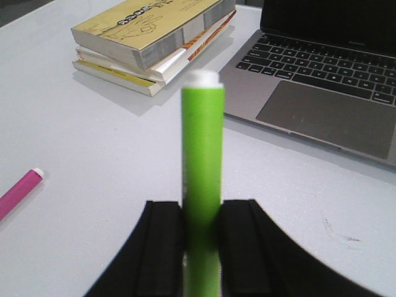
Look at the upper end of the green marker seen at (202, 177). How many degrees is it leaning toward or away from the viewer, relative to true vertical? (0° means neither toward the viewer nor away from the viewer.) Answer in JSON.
{"direction": "away", "degrees": 31}

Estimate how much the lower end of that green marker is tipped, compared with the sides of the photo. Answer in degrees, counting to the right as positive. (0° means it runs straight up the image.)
0

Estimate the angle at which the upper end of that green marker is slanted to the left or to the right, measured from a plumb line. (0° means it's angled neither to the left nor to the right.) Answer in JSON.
{"direction": "right", "degrees": 10}

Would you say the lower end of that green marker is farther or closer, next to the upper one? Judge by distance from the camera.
Farther.

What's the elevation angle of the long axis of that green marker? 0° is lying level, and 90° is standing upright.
58 degrees.

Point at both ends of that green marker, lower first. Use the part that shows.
(202, 296) and (203, 69)

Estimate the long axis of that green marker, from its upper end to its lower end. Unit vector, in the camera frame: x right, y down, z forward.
x=0.00, y=0.95, z=0.30

